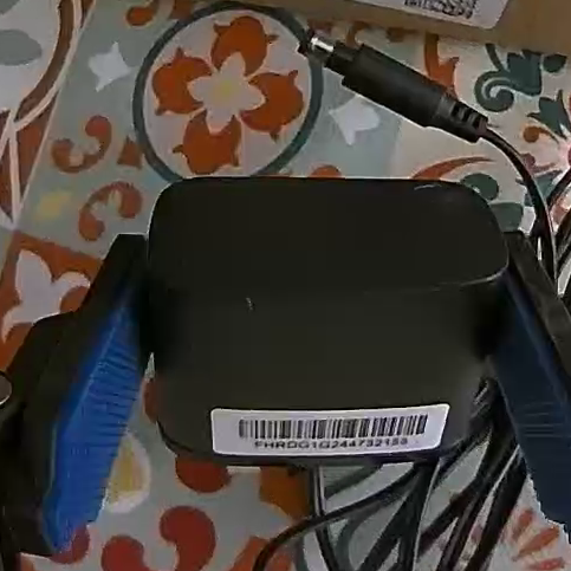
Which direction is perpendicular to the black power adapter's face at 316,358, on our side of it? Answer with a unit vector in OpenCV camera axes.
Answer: [-0.04, 0.46, -0.89]
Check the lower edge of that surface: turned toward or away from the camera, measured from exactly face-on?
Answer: away from the camera
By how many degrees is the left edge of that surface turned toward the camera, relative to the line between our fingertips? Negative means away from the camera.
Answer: 0
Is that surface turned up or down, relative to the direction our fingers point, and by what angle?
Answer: 5° up
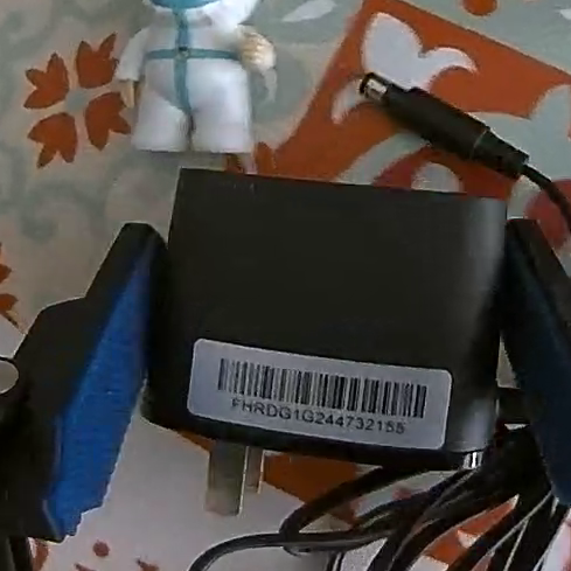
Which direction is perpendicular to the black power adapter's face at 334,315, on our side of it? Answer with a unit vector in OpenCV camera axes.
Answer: [-0.20, -0.08, -0.98]
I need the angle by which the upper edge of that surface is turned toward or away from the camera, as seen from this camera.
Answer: 2° away from the camera
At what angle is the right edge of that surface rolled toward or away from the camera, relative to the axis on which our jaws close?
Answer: 9° toward the camera
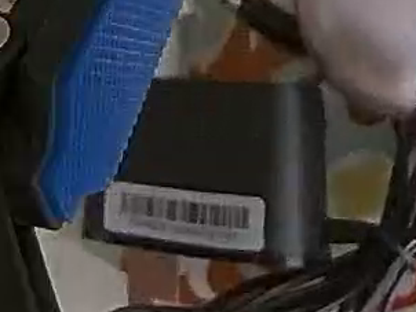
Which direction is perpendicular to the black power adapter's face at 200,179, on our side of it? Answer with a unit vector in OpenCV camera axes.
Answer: [-0.41, -0.08, -0.91]
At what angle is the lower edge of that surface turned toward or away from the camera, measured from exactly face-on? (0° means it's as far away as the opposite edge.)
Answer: 3° toward the camera
